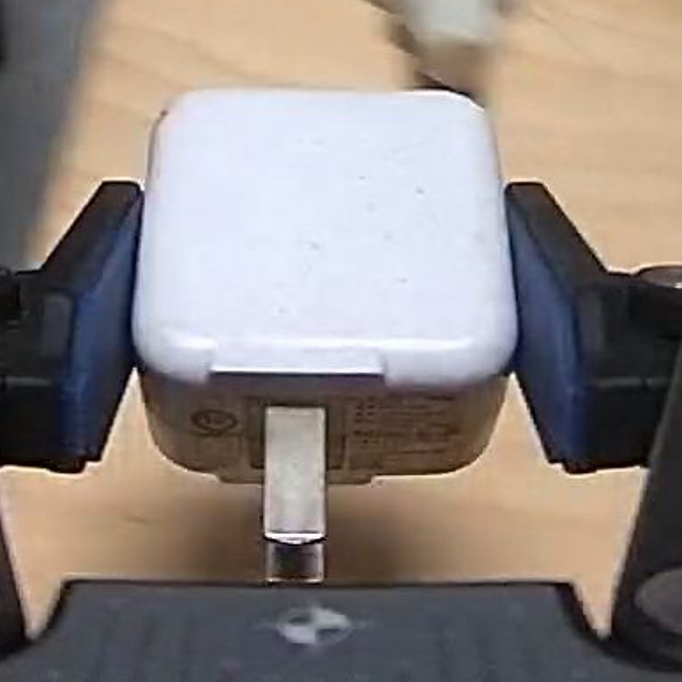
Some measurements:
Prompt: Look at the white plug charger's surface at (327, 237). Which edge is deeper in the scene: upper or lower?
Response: Upper

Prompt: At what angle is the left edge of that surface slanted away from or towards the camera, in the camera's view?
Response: Away by 2 degrees

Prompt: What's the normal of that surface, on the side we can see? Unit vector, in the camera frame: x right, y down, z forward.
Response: [-0.01, -0.58, -0.81]

